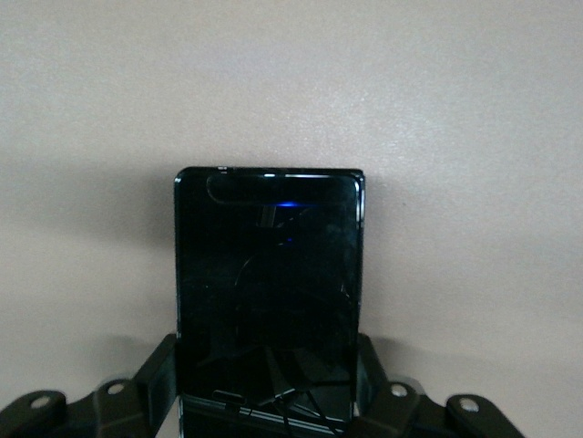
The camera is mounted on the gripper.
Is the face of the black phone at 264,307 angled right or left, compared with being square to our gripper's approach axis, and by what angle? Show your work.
Normal (right, down, forward): (-0.06, 0.11, -0.99)
Fingers: (0.00, -0.11, 0.99)
Result: left by 4°

